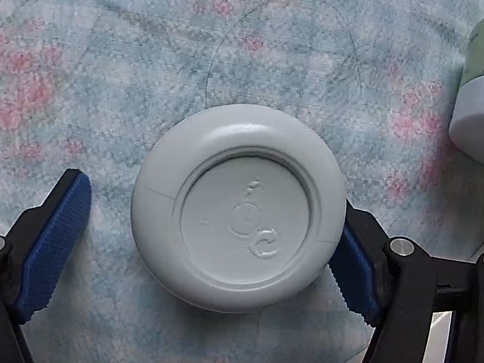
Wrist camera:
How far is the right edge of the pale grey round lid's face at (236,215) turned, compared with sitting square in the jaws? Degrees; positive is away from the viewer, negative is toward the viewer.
3
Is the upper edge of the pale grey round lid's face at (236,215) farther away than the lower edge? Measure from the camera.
nope
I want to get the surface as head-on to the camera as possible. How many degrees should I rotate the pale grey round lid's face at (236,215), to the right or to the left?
turn it to the left by 10°
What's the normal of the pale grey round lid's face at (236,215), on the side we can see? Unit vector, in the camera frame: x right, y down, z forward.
(0.18, 0.12, -0.98)
